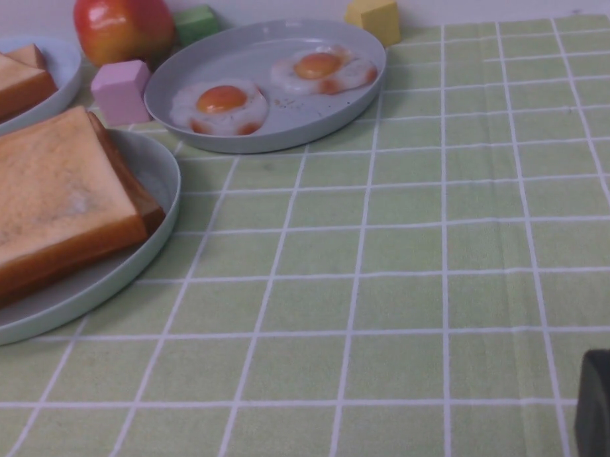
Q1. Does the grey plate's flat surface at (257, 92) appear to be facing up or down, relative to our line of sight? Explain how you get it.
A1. Normal (right, down, forward): (-0.15, -0.74, -0.66)
Result: Up.

